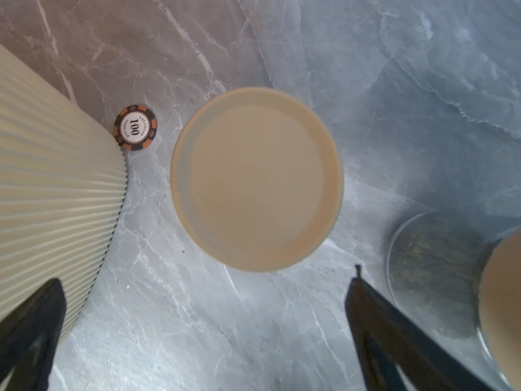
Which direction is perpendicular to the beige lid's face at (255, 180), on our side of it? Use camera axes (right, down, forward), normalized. [0.09, 0.00, -1.00]
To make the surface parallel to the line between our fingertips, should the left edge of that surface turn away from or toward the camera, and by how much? Turn it toward the camera by 5 degrees
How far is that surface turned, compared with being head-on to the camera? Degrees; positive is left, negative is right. -4
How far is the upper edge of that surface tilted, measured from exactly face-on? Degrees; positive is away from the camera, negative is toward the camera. 3
